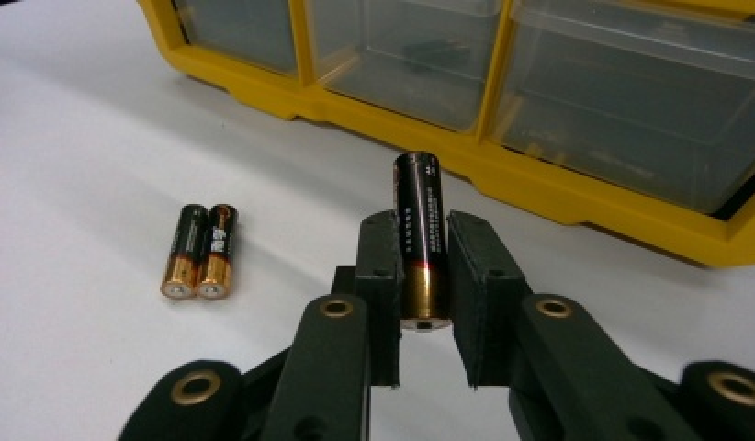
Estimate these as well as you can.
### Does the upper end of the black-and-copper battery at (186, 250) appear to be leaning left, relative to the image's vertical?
No.

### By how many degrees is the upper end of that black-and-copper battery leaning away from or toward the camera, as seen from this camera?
Away from the camera by 38 degrees.

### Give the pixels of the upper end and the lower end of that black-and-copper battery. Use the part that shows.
(196, 204) and (176, 298)

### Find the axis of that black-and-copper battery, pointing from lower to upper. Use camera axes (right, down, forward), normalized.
(-0.15, -0.73, 0.67)

